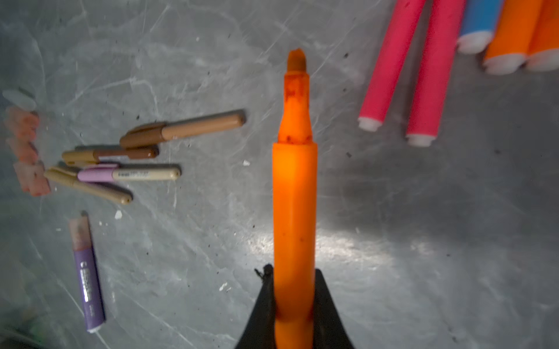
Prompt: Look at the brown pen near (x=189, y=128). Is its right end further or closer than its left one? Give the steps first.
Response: Ends: right (x=245, y=118); left (x=118, y=140)
Axis, left to right (right, down, forward): (0.93, -0.06, -0.36)
Result: closer

